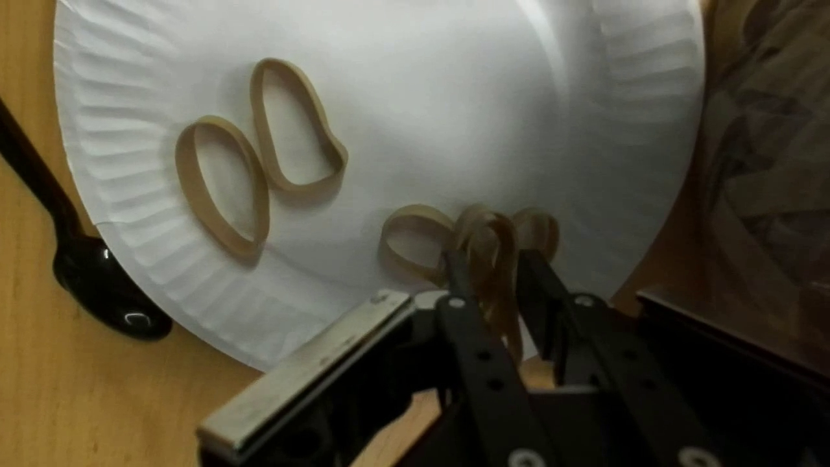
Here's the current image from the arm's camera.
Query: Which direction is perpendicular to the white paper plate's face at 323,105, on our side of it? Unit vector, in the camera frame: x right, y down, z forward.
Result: (0.01, 0.36, -0.93)
